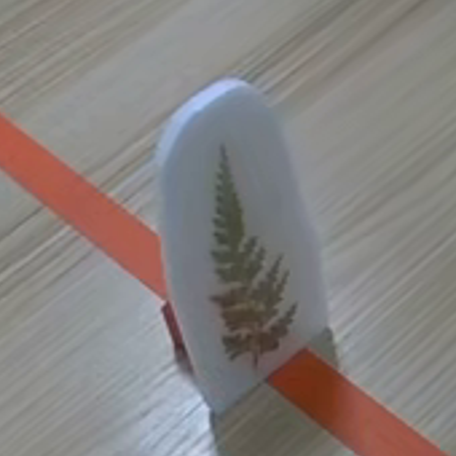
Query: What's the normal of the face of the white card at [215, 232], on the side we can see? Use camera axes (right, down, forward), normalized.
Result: [0.57, 0.41, -0.71]
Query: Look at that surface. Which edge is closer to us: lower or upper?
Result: Upper
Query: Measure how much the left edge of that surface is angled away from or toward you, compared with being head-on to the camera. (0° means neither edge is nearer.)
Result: 38 degrees toward
